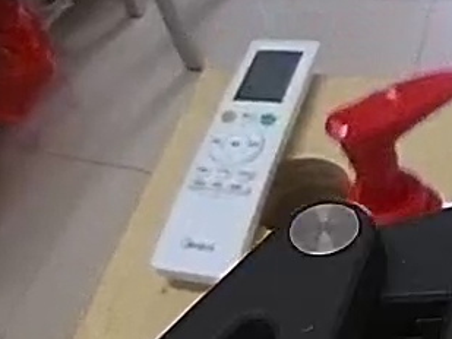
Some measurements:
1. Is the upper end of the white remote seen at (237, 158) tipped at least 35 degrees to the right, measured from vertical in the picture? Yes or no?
no
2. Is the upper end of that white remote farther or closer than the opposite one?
farther
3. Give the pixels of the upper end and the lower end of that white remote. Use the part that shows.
(294, 30) and (187, 288)
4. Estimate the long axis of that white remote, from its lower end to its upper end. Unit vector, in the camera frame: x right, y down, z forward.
x=0.35, y=-0.72, z=0.60
